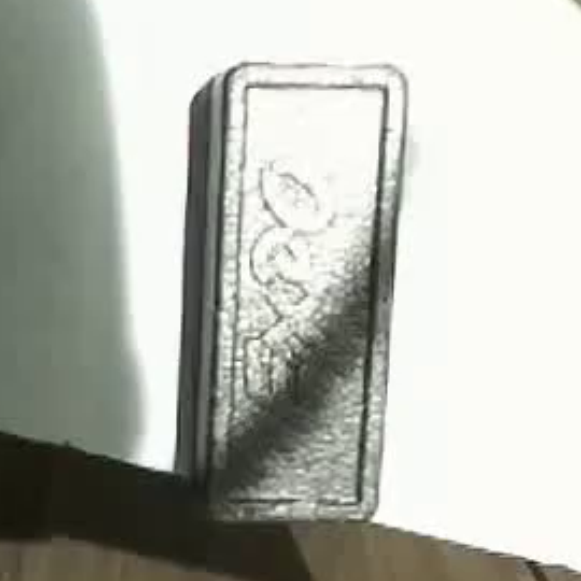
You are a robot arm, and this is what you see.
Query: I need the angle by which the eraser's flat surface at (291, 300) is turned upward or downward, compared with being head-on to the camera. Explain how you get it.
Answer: Normal (right, down, forward): (0.13, 0.04, -0.99)
Result: Downward by 3 degrees.
